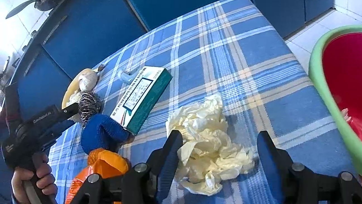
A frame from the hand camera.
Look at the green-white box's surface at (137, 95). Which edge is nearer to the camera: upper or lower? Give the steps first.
Normal (right, down, forward): (-0.50, -0.54, -0.68)
Result: the lower edge
